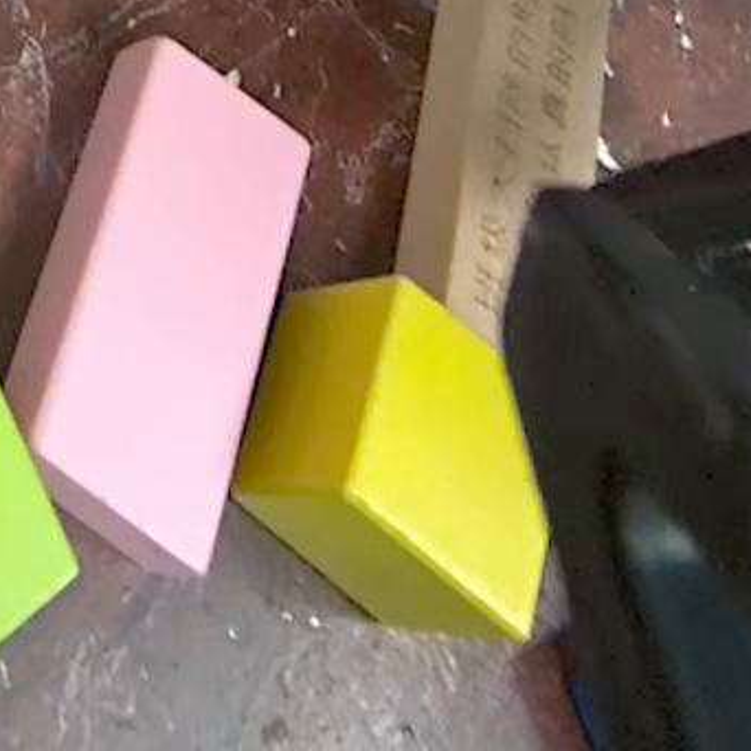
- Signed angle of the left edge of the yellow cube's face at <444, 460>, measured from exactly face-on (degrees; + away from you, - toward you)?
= -39
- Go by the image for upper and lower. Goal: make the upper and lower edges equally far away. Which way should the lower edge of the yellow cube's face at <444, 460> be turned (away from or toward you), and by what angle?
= turn it away from me by 7°
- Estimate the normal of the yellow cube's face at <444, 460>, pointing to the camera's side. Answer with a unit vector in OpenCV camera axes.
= x=0.61, y=-0.12, z=-0.78
